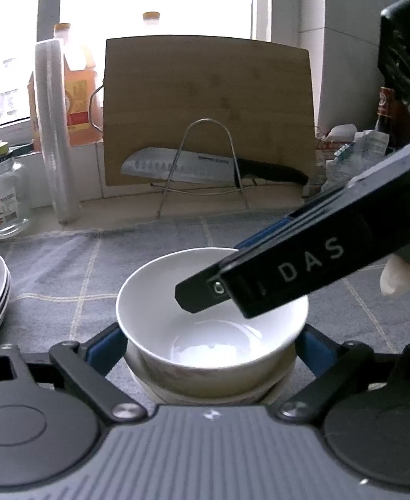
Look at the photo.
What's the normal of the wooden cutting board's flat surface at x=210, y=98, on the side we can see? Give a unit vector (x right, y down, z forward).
[0.18, 0.25, -0.95]
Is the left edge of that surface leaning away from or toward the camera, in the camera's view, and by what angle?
toward by 12°
